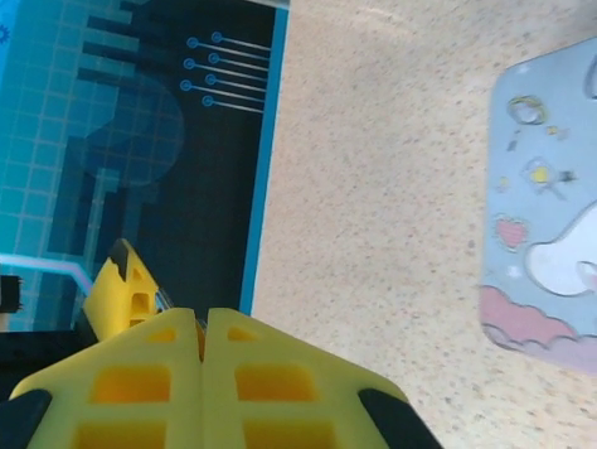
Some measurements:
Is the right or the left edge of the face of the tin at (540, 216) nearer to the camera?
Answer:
Right
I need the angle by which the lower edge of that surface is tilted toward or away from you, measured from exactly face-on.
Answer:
Toward by 9°
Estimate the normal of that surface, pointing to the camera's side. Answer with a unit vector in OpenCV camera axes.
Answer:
[-0.89, -0.13, -0.43]
